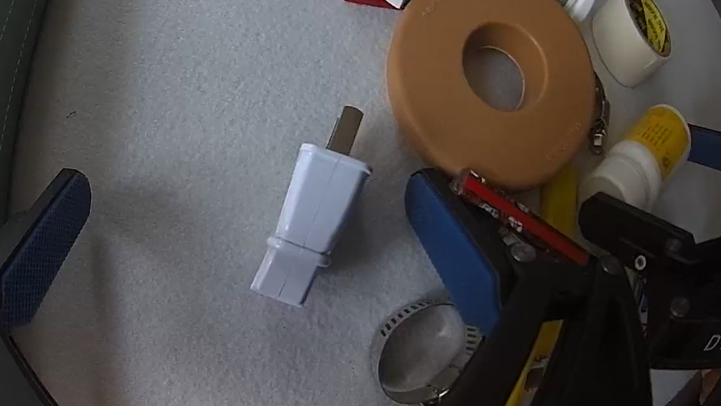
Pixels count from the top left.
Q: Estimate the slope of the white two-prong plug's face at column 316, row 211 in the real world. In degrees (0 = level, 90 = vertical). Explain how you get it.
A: Normal (right, down, forward): x=0.06, y=0.42, z=-0.91
Up: x=0.23, y=-0.10, z=-0.97
Result: 32°
